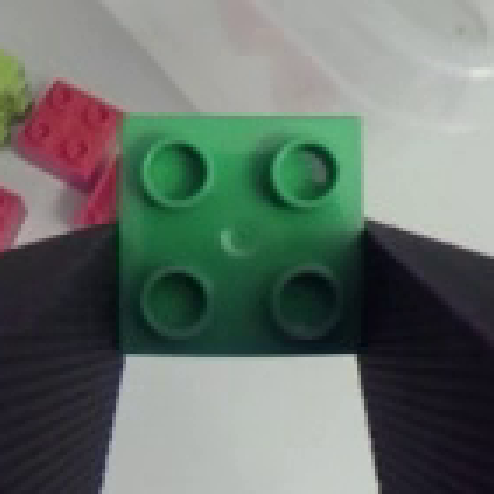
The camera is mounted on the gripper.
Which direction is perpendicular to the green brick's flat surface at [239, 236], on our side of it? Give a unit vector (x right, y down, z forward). (0.00, 0.13, -0.99)
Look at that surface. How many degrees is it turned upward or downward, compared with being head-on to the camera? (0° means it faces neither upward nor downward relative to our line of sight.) downward by 7 deg
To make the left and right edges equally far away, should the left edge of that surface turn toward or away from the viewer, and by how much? turn it toward the viewer by 1 deg
